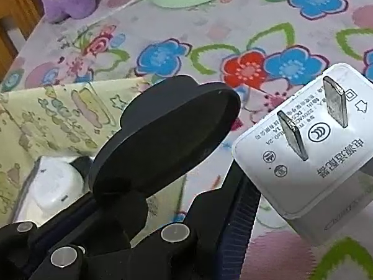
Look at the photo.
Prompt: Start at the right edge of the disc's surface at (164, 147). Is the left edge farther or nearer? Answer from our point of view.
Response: Nearer.

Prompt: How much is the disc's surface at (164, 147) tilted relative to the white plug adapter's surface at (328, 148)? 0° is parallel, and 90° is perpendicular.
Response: 90 degrees.

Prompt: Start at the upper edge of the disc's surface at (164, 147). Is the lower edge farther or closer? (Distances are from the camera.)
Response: Farther.

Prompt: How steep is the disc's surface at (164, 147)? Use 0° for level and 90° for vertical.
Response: 79 degrees.

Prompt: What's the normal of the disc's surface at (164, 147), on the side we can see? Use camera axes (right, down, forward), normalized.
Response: (0.55, 0.62, -0.55)

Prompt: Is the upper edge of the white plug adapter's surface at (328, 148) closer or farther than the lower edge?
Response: Farther.

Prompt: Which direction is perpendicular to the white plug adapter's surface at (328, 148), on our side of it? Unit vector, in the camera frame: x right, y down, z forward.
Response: (-0.36, -0.42, -0.83)

